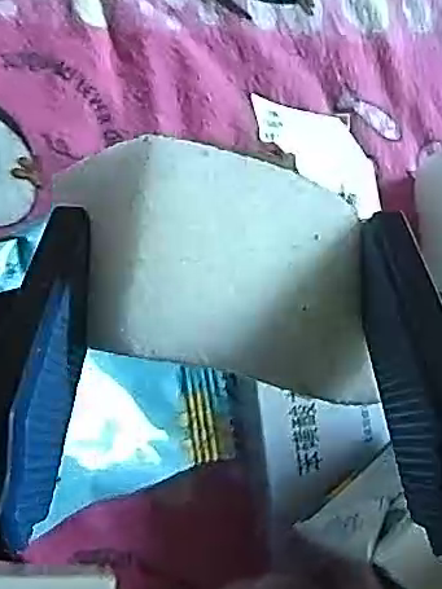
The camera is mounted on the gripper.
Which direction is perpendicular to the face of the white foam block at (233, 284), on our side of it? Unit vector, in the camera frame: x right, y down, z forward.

[0.30, 0.10, -0.95]

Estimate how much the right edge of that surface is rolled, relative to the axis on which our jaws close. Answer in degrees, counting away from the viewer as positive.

17

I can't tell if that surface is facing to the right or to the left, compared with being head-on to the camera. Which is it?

to the right

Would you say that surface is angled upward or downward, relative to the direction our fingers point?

upward

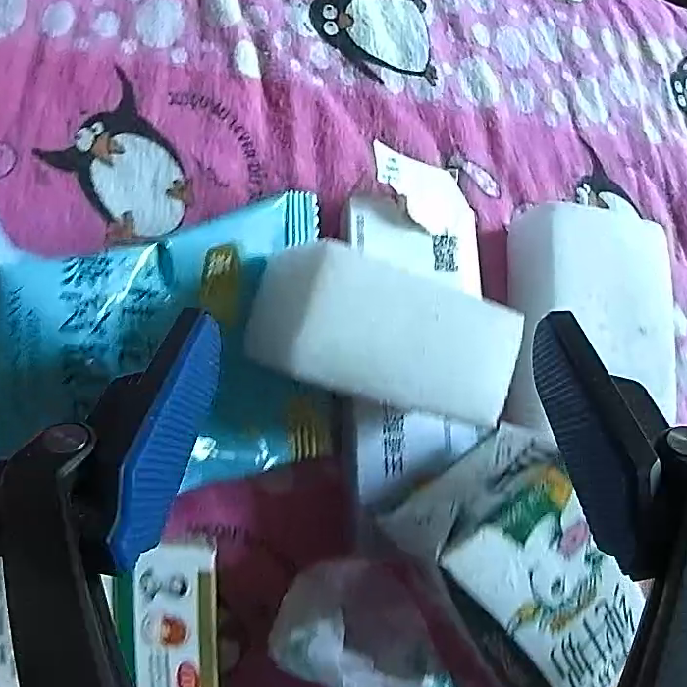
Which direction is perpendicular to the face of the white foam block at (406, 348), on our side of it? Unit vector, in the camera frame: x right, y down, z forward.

[0.54, -0.04, -0.84]

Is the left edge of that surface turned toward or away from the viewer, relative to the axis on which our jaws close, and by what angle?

35 deg toward the viewer

